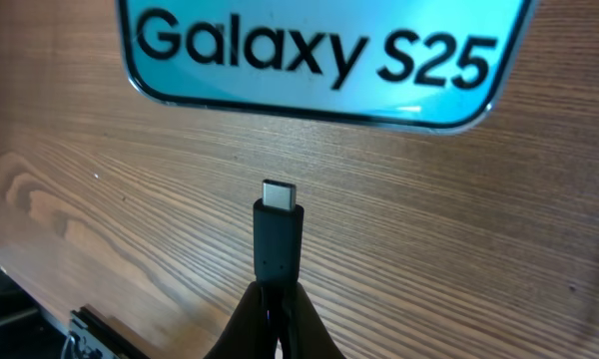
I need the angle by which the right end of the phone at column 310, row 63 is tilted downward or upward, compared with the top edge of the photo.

5° downward

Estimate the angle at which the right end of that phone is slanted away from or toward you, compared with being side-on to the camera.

2° toward me

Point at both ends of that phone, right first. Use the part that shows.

column 513, row 80 and column 121, row 49

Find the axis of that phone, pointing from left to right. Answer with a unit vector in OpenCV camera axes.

(0.99, 0.11, -0.02)

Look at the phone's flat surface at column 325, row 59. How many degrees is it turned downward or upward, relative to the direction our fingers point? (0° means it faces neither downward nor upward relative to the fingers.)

0°

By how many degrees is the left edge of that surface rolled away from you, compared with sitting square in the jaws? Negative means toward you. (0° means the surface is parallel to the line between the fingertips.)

7

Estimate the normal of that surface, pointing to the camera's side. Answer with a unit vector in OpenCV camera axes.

(-0.06, 0.42, -0.91)

